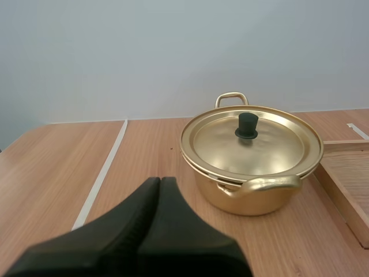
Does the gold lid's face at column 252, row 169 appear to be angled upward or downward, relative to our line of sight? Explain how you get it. Normal (right, down, forward): [-0.09, -0.84, -0.54]
Result: Upward.
